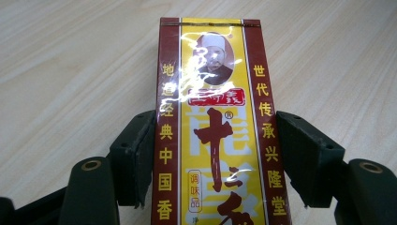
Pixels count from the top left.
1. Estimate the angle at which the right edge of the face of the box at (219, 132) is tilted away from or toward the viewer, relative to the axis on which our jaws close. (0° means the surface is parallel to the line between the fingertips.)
Away from the viewer by 4 degrees.
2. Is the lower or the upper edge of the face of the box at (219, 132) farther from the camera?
The upper edge.
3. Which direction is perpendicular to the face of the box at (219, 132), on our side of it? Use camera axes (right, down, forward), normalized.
x=0.07, y=-0.35, z=-0.94
